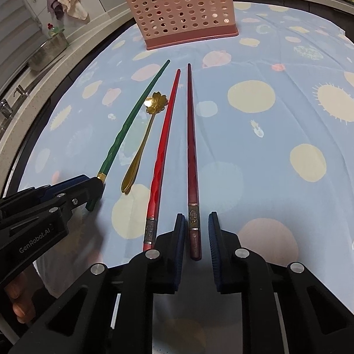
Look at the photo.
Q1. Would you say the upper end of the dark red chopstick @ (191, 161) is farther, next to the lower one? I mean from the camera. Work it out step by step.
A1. Ends: upper (189, 63); lower (195, 260)
Axis, lower to upper (right, down, forward): [0.01, -0.89, 0.45]
Result: yes

